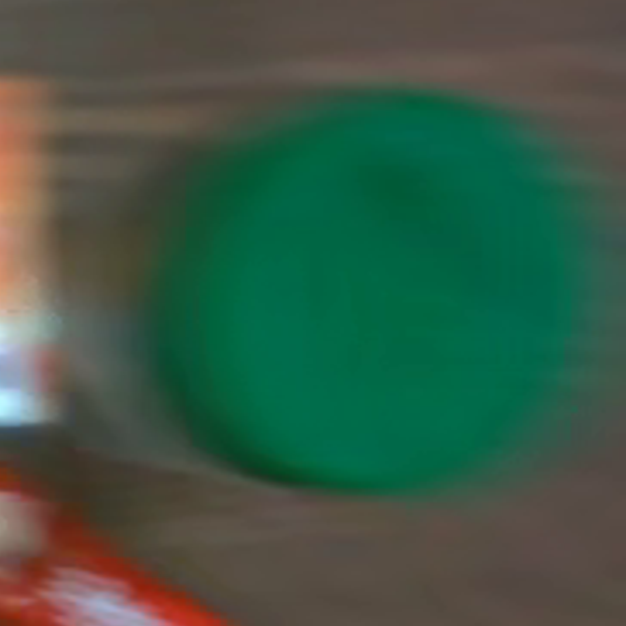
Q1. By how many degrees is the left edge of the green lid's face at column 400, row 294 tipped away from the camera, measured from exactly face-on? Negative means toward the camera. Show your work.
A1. Normal (right, down, forward): (0.47, -0.03, -0.88)
Result: -31

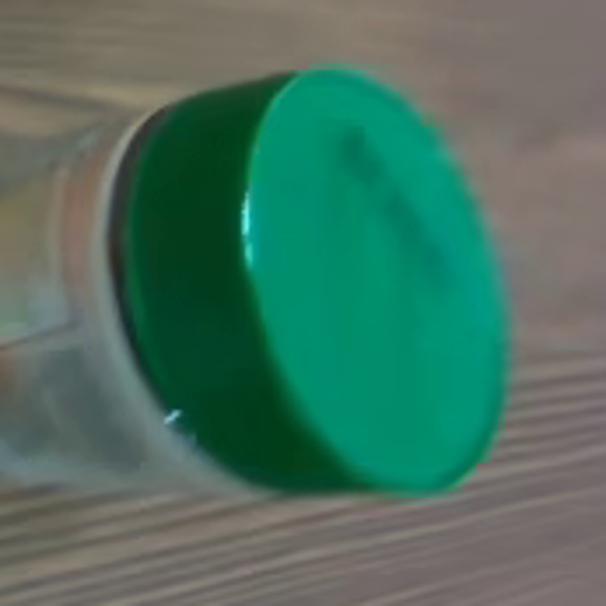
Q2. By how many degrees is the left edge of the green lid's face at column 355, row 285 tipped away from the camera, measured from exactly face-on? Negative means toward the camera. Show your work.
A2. Normal (right, down, forward): (0.78, -0.11, -0.61)
Result: -54

